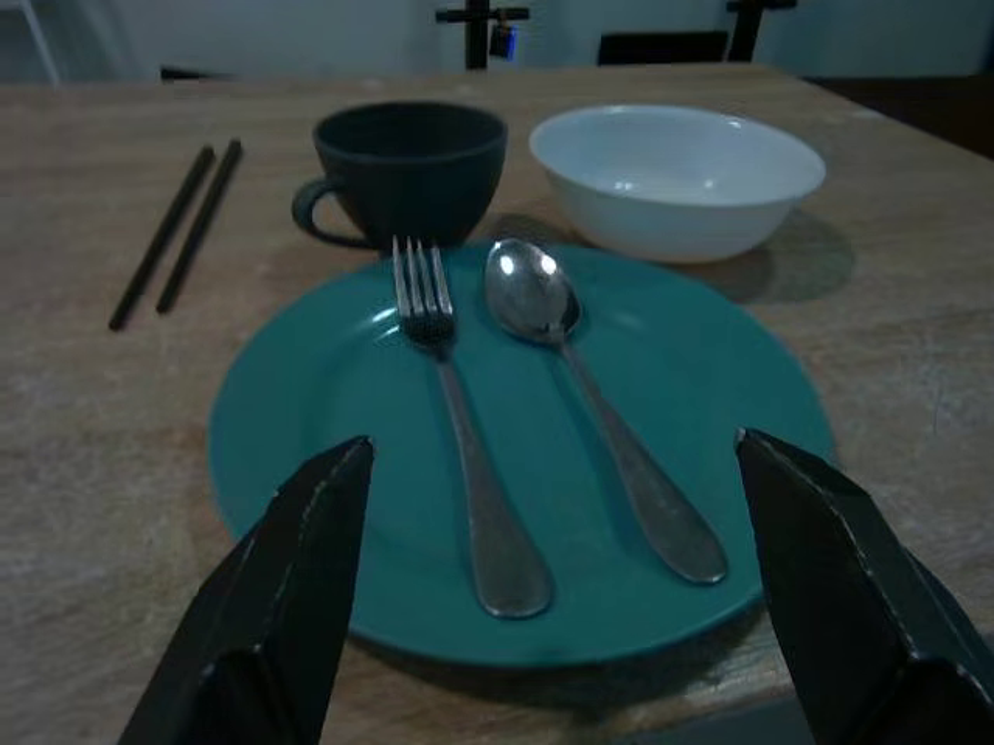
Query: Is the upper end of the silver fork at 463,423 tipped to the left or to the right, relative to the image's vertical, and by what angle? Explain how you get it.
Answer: Ends: upper 406,235; lower 522,618
Result: 17 deg to the left
